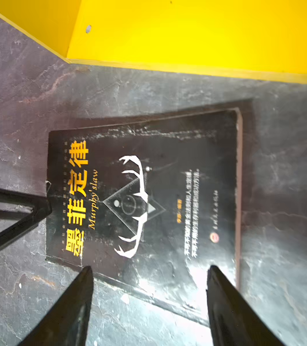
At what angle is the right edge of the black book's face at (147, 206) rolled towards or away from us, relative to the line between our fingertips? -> 30 deg towards us
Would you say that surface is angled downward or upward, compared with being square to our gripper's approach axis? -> upward
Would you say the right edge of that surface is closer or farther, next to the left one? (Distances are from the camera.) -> closer
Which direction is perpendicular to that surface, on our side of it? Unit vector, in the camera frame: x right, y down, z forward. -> (-0.47, -0.06, -0.88)
